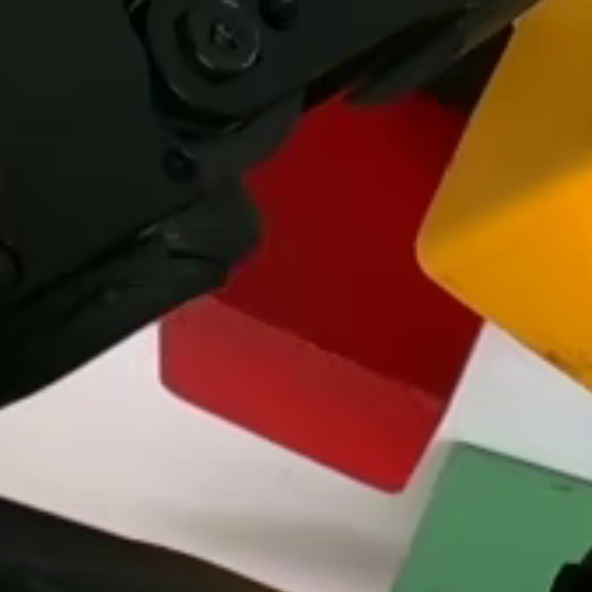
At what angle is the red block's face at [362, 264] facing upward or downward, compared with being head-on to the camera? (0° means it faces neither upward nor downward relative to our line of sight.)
Up by 23 deg.
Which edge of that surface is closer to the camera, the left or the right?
Left.
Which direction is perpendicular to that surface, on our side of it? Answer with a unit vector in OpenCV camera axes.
x=0.13, y=-0.36, z=-0.92
